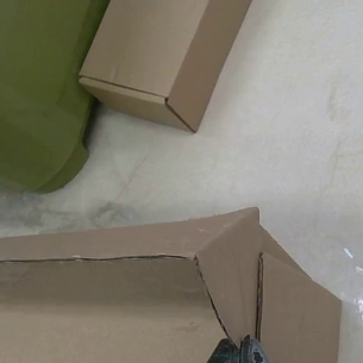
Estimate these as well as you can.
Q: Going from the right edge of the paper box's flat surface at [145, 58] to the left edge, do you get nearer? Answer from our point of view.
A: No.
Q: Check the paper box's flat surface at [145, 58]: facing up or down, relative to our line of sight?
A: Up.
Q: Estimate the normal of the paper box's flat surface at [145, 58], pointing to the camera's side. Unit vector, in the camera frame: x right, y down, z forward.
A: (-0.44, -0.34, -0.83)
